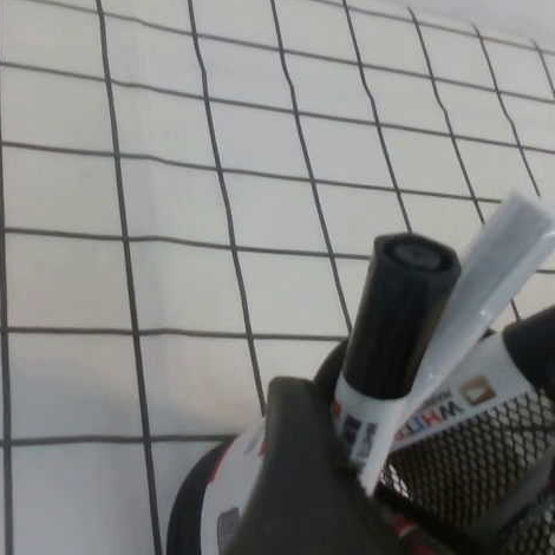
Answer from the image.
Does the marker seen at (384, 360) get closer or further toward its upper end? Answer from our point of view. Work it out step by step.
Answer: Ends: upper (420, 236); lower (348, 485)
Axis, lower to upper (right, down, forward): x=0.13, y=-0.82, z=-0.55
Result: closer
